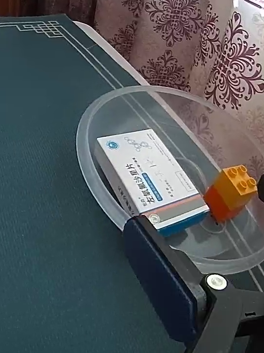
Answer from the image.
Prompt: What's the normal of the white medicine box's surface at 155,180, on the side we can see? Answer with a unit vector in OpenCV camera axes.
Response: x=0.29, y=-0.66, z=-0.69

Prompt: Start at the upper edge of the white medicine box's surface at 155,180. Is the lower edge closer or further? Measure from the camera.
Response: closer

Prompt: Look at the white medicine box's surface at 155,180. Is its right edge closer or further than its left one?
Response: further

